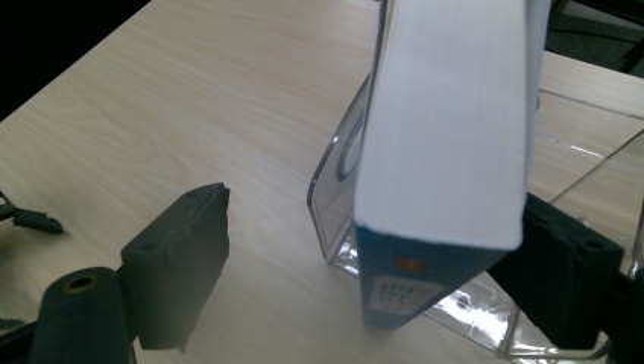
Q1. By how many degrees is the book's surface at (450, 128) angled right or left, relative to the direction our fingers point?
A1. Left by 6°.

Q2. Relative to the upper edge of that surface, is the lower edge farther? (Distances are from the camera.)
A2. No.

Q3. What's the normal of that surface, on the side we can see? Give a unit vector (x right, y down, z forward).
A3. (-0.07, -0.41, -0.91)

